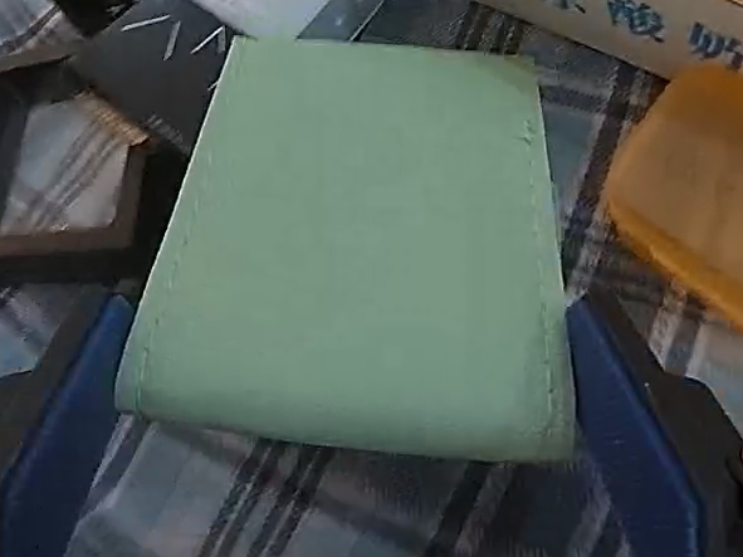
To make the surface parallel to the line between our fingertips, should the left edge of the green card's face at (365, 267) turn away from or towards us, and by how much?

0°

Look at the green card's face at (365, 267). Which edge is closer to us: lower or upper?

lower

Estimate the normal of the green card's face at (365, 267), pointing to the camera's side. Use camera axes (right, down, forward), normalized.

x=0.03, y=-0.57, z=-0.82

